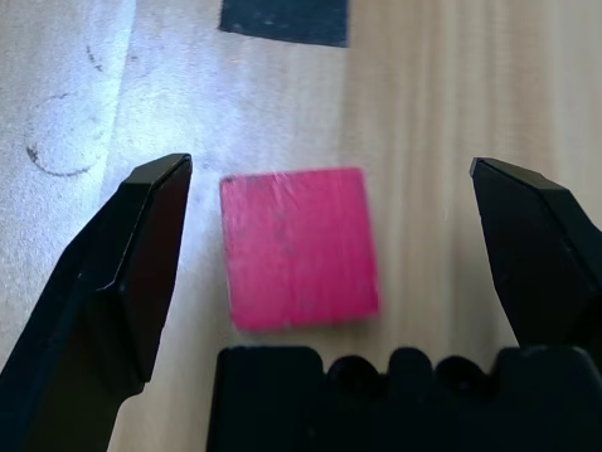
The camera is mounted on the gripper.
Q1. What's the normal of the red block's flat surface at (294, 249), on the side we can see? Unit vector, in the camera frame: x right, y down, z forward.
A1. x=0.11, y=-0.04, z=-0.99

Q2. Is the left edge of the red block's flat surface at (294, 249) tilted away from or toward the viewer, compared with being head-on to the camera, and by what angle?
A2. Toward by 5 deg.

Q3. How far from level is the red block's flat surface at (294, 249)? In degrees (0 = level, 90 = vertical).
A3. 3 deg.

